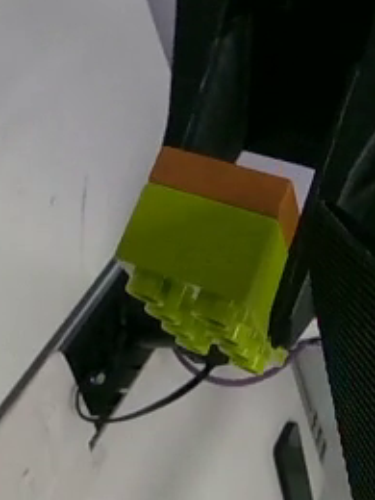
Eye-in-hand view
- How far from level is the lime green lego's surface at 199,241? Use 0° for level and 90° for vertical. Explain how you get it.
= Normal (right, down, forward): (-0.16, -0.12, -0.98)
Up: (0.89, -0.04, -0.46)
Result: 72 degrees
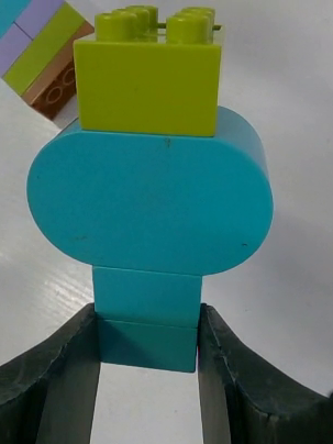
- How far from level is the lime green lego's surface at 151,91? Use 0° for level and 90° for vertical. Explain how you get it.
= Normal (right, down, forward): (-0.17, 0.45, -0.87)
Up: (-0.20, -0.08, -0.98)
Result: 32 degrees
